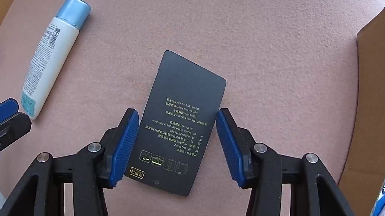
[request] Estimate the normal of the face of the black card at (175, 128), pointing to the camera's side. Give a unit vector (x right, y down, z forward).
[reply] x=0.22, y=0.05, z=-0.97
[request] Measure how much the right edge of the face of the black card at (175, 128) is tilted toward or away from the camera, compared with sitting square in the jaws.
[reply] 7 degrees away
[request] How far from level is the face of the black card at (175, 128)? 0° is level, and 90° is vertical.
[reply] 19 degrees
